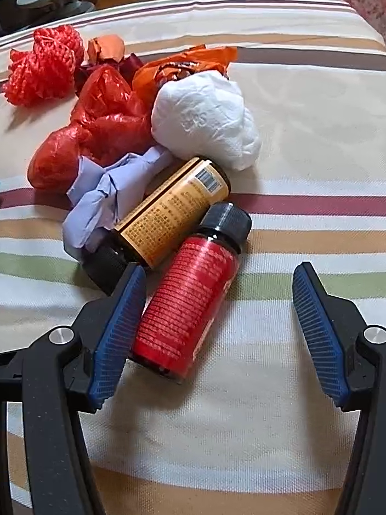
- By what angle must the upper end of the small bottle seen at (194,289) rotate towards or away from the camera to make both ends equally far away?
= turn it 18 degrees towards the camera
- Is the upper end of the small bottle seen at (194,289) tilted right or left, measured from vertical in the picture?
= right
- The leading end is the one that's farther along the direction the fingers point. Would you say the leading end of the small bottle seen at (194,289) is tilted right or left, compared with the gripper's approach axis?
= right
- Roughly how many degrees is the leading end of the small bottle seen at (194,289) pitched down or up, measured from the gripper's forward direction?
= 38 degrees up
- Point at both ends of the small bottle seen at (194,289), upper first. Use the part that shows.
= (237,207) and (151,369)
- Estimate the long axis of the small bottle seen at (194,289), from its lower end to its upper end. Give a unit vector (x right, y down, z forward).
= x=0.45, y=-0.82, z=0.36
